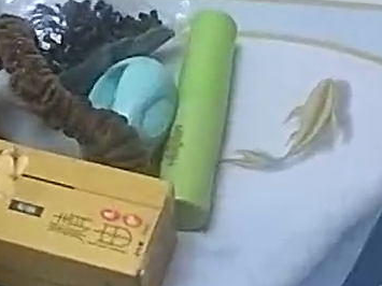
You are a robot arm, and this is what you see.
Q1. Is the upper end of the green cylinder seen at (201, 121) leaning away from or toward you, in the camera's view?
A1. away from me

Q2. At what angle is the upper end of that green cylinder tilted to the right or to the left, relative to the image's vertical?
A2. 9° to the right

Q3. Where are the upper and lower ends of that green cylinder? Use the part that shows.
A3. (217, 10) and (184, 231)

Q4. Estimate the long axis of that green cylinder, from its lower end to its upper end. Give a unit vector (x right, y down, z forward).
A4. [0.12, -0.79, 0.61]

